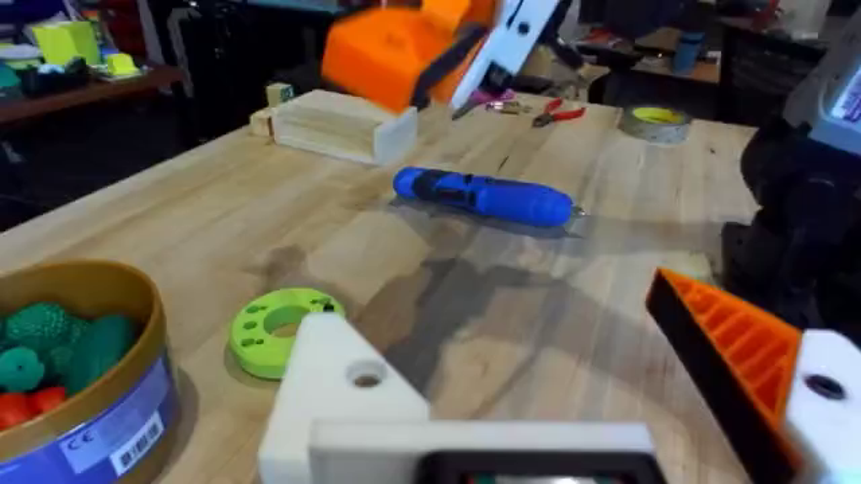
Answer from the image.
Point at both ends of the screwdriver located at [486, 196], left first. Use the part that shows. [394, 178] and [581, 215]
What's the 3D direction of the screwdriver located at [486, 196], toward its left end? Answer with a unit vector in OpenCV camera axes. x=-0.91, y=-0.22, z=0.35
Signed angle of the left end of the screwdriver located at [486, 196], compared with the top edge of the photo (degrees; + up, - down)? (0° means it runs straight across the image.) 11
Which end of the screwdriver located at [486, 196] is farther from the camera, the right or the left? Left.
